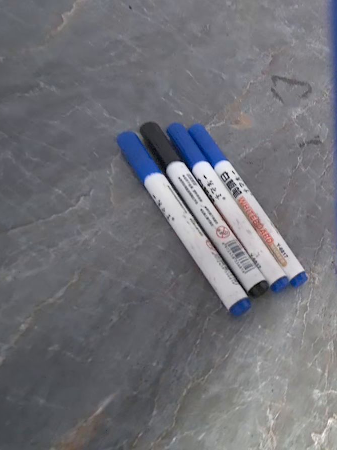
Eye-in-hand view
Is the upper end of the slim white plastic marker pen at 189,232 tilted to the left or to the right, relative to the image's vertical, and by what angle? left by 34°
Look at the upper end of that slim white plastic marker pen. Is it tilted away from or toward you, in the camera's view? away
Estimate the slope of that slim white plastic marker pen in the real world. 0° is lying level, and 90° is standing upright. 1°
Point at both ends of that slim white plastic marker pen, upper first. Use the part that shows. 121,133 and 244,313
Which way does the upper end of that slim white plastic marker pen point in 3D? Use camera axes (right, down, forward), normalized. x=-0.45, y=-0.75, z=0.48
